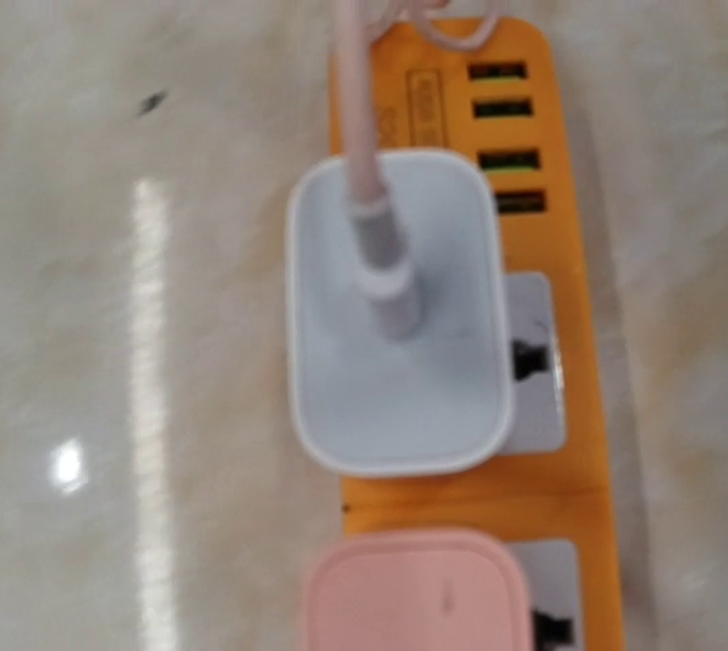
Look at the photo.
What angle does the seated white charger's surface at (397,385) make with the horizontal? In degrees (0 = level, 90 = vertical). 2°
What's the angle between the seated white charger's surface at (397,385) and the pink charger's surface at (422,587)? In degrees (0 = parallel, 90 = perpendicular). 4°
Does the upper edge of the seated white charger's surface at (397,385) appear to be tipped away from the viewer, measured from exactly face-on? yes
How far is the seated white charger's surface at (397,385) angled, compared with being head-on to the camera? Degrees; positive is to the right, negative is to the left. -2
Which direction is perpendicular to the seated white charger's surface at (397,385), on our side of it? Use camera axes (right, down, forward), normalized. [-0.08, -0.23, -0.97]
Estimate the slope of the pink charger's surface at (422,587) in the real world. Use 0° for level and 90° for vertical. 3°
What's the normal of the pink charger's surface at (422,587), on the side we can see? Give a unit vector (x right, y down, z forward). [-0.09, -0.30, -0.95]
